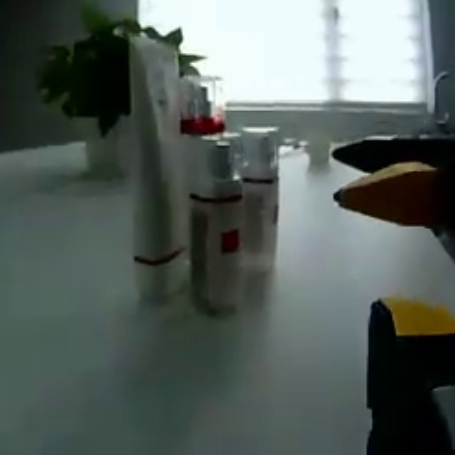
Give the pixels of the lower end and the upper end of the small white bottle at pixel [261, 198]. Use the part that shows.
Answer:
[259, 269] and [260, 127]
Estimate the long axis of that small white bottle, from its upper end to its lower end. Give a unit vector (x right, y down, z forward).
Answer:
x=0.00, y=0.97, z=0.24
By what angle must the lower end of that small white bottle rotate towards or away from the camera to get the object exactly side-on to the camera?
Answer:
Turn it 10 deg towards the camera
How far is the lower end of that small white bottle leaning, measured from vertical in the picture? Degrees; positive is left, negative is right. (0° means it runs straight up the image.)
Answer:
1
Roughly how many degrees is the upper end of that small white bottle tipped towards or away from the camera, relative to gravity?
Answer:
4 deg away from the camera
